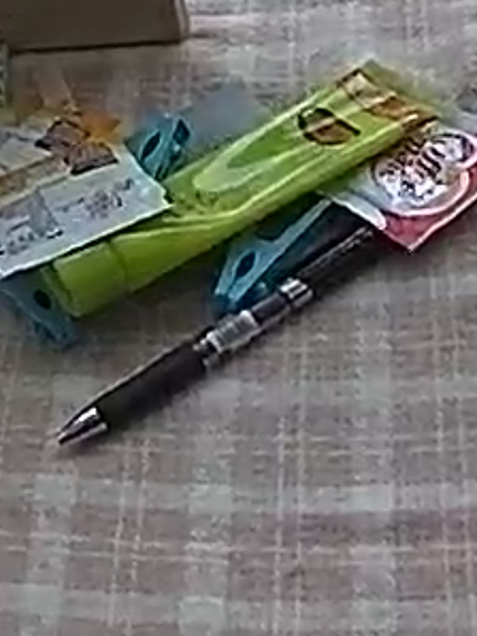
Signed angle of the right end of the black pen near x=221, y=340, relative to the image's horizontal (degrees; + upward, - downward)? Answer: 34
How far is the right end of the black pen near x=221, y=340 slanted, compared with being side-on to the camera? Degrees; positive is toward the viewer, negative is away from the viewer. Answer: -11
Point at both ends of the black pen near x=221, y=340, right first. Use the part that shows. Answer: x=380, y=231 and x=60, y=443
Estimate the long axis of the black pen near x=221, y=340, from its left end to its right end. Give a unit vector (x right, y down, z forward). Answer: x=0.80, y=-0.56, z=0.21
